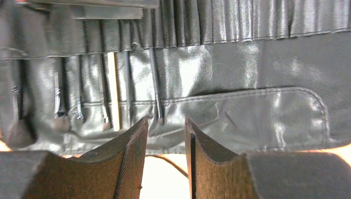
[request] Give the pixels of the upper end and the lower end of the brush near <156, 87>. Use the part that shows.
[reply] <151, 48> and <161, 125>
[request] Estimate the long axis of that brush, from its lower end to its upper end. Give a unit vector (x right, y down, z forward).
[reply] [-0.12, -0.99, -0.09]
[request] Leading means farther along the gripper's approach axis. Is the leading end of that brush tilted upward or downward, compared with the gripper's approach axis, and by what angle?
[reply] 45 degrees up.
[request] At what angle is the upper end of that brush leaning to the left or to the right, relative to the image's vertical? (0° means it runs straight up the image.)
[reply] 7 degrees left.
